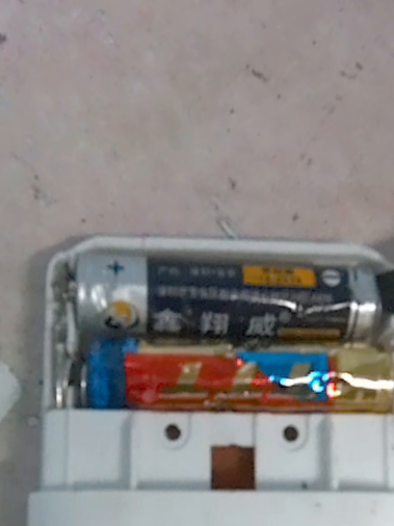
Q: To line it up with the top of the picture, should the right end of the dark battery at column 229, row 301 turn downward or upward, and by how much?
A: turn it 2° up
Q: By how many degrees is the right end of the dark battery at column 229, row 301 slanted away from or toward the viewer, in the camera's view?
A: 5° away
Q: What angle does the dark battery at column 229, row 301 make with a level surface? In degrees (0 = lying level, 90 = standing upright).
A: 1°
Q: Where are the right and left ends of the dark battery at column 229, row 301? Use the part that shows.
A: column 382, row 307 and column 75, row 296
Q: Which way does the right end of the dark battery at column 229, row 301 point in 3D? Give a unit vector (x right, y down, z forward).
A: [1.00, 0.03, 0.04]
